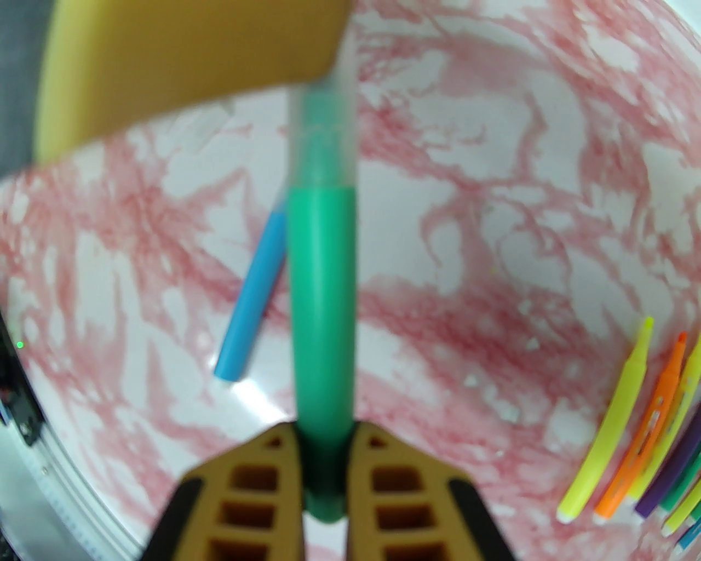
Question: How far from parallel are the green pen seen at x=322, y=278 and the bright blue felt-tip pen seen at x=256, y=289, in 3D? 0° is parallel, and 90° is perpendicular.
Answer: 22°

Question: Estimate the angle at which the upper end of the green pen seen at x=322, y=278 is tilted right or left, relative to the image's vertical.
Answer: 0°

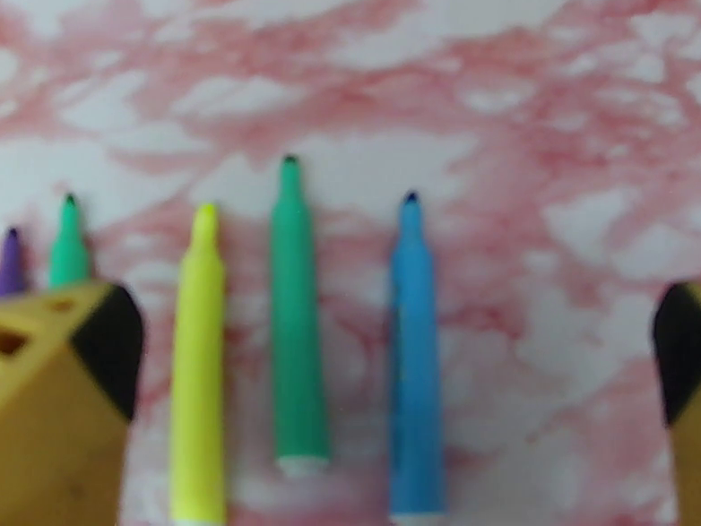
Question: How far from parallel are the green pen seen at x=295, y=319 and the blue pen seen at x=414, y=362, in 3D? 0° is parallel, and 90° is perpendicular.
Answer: 7°

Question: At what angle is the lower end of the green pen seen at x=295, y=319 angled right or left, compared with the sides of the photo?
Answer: 3° right

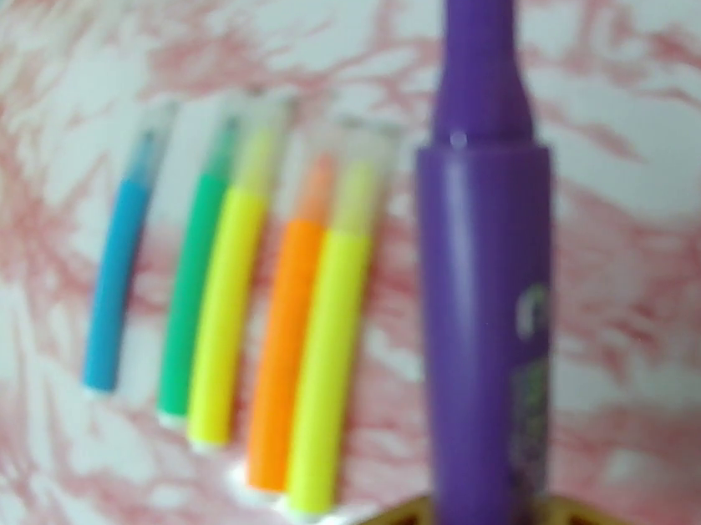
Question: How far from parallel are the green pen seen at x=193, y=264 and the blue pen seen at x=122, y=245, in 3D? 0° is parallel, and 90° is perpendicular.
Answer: 0°

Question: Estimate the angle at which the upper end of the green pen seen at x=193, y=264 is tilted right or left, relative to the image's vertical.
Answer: 12° right

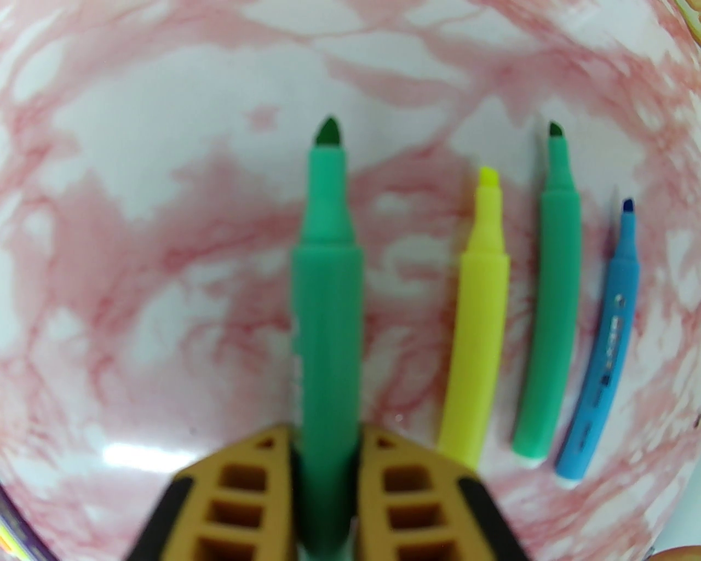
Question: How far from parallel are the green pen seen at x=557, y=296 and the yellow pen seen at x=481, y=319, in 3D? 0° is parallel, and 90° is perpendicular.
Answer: 1°

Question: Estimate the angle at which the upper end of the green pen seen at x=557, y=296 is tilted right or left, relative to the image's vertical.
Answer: 5° right

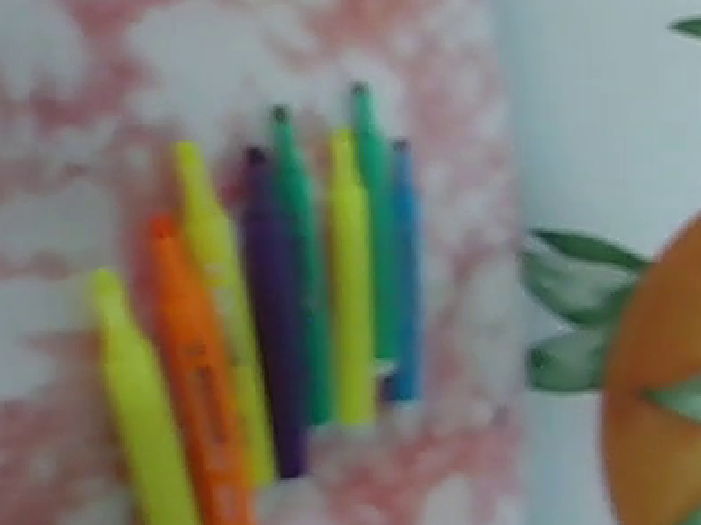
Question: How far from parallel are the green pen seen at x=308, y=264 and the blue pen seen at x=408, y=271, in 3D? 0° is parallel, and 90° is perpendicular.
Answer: 17°

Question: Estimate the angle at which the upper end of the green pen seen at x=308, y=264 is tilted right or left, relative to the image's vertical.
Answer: 8° left

